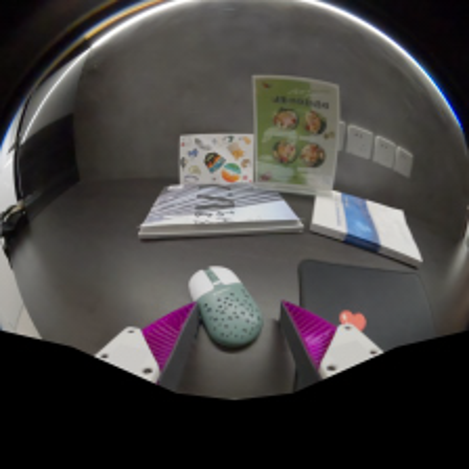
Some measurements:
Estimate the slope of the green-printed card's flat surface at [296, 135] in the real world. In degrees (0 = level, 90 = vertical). 90°
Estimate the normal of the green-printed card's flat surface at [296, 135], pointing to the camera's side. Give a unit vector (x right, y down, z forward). (-0.23, 0.56, -0.80)
